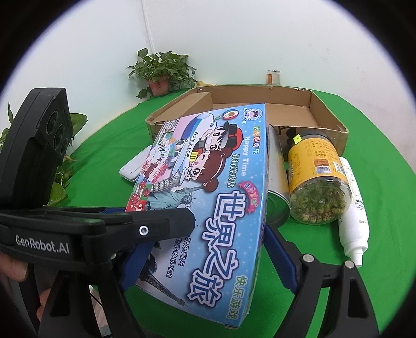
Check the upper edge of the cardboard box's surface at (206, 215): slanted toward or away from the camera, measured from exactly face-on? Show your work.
Normal (right, down, forward): [-0.37, -0.49, -0.79]
Result: Away.
